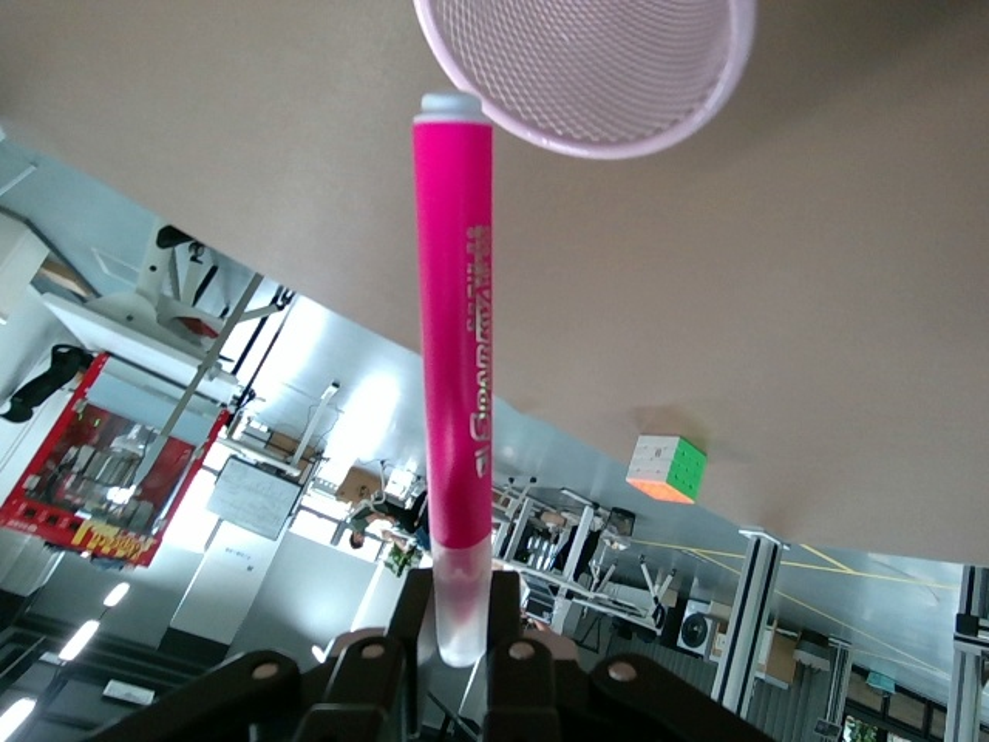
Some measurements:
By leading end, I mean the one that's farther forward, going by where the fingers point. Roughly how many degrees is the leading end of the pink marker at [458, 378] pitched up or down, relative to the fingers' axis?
70° down.
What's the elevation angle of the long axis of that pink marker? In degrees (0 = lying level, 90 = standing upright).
42°.
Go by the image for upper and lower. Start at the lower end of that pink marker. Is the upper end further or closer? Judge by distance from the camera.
Closer.
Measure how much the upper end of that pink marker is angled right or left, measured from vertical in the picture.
2° left.
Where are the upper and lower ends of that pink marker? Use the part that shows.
[450, 91] and [466, 665]
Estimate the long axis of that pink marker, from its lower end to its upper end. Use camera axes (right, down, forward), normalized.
(0.00, -0.91, -0.41)
